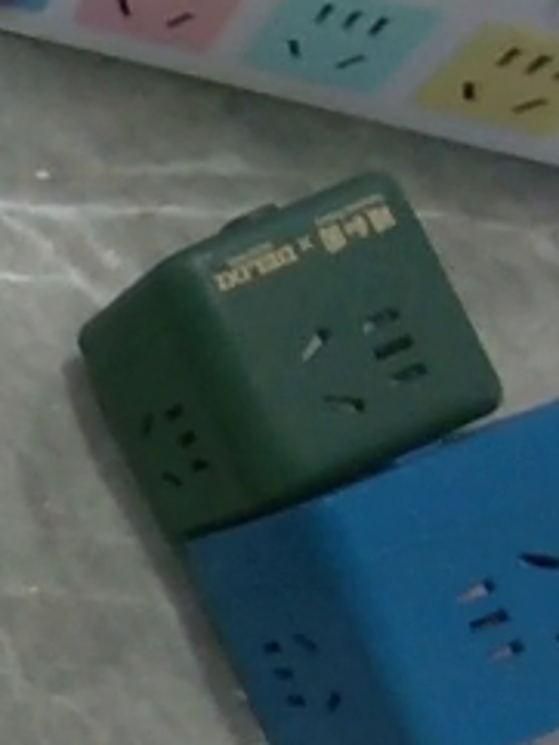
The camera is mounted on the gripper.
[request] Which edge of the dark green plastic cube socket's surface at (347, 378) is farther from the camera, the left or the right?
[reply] right
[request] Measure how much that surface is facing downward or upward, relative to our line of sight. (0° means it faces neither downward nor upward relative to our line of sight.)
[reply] up by 15 degrees
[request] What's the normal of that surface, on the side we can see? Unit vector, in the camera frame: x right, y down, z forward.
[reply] x=0.44, y=-0.24, z=-0.86
